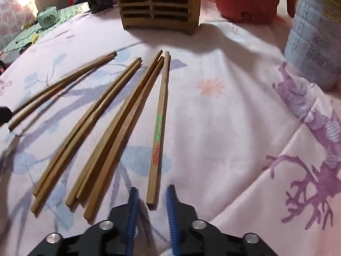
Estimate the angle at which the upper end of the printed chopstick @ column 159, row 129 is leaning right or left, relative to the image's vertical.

right by 7 degrees

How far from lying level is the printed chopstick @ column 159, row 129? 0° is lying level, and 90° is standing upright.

1 degree

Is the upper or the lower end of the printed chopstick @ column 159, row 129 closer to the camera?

lower

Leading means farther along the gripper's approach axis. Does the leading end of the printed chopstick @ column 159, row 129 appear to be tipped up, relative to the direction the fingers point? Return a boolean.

true

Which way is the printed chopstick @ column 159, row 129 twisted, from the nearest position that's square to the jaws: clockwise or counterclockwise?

clockwise

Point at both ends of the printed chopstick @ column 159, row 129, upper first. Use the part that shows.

column 168, row 51 and column 150, row 208

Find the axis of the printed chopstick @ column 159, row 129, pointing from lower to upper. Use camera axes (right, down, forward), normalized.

x=0.06, y=-0.80, z=0.59

